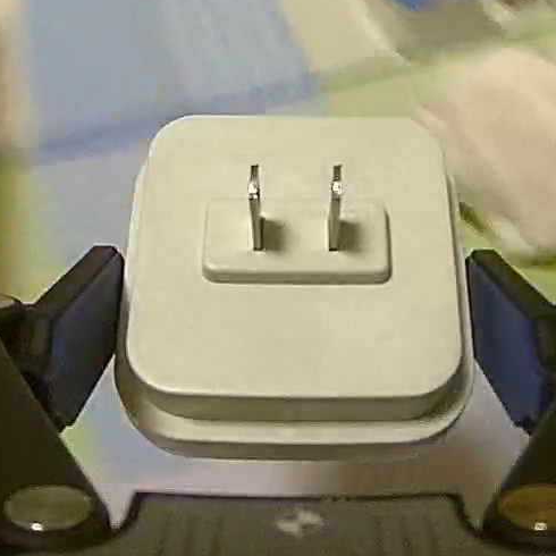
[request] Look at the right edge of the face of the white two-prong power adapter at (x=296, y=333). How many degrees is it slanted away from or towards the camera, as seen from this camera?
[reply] 1 degree away
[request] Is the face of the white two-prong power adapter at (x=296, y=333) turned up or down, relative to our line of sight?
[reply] up
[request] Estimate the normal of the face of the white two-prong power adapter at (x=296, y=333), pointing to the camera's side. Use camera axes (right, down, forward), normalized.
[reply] (0.00, -0.52, -0.85)
